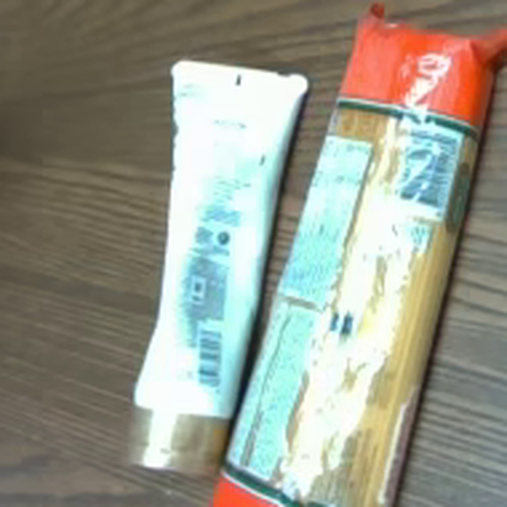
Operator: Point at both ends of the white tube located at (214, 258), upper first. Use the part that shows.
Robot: (244, 67) and (180, 470)
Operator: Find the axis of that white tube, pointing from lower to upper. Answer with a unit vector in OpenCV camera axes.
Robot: x=0.13, y=-0.97, z=0.19
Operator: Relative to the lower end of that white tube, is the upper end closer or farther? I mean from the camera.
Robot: farther
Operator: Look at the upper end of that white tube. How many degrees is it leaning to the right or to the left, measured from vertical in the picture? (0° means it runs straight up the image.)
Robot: to the right by 9 degrees
